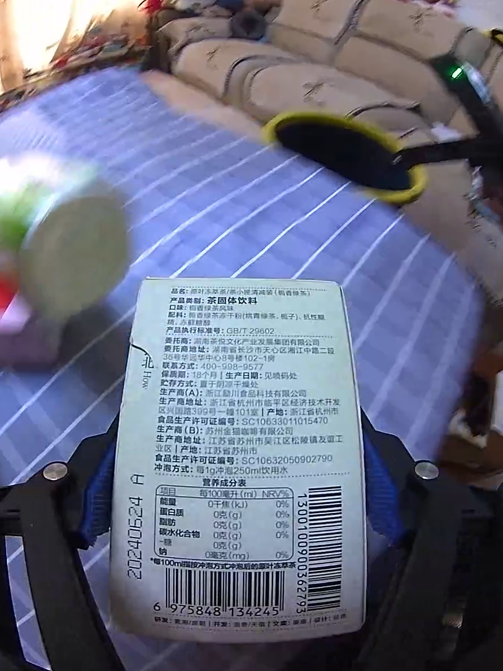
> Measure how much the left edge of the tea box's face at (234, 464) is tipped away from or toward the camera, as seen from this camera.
0 degrees.
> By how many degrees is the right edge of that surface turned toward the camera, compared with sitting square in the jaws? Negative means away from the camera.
1
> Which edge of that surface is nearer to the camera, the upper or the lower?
The lower edge.
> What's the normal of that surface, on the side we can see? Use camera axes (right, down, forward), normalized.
x=0.04, y=-0.52, z=-0.85
